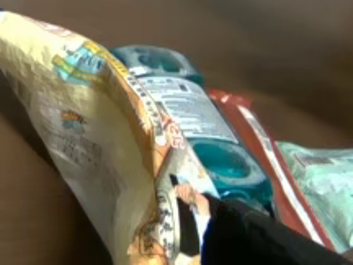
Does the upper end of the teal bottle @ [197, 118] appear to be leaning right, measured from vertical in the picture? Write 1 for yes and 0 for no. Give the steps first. Ends: upper [136, 32]; lower [266, 214]
Result: 0
